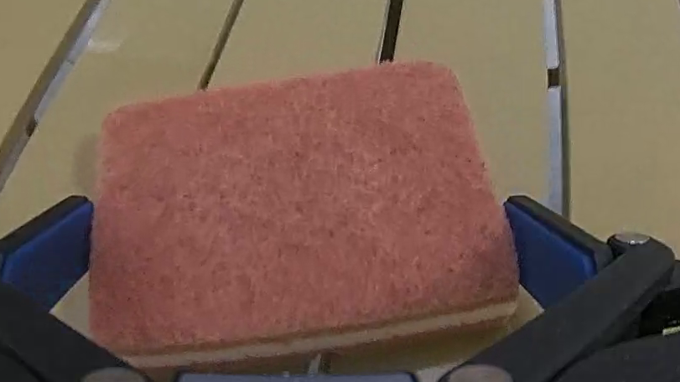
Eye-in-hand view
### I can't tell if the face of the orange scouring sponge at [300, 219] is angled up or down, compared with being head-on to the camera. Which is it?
up

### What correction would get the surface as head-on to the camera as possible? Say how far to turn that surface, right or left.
turn it right by 3 degrees

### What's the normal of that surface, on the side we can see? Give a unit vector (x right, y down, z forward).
(0.00, -0.46, -0.89)

